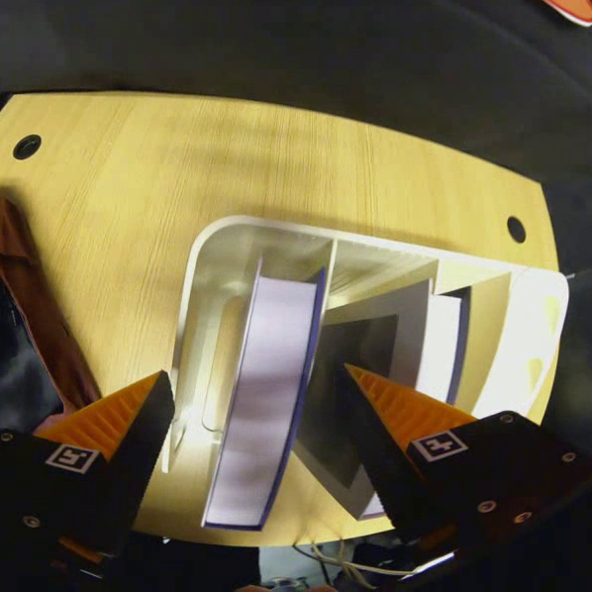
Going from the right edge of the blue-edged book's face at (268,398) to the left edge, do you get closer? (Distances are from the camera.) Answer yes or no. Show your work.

Normal (right, down, forward): (0.22, -0.13, -0.97)
Result: yes

